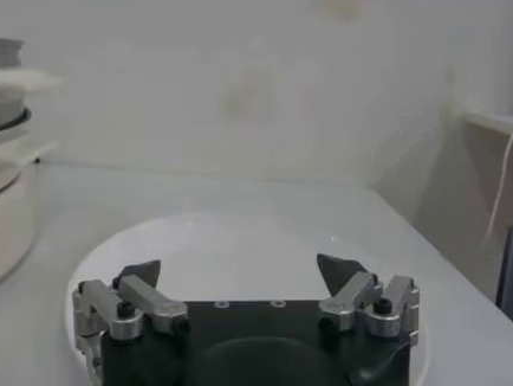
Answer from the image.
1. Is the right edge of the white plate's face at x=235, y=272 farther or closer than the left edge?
farther
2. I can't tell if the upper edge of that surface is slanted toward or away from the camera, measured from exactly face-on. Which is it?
away
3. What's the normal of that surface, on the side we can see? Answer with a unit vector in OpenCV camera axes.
(0.11, -0.92, -0.38)
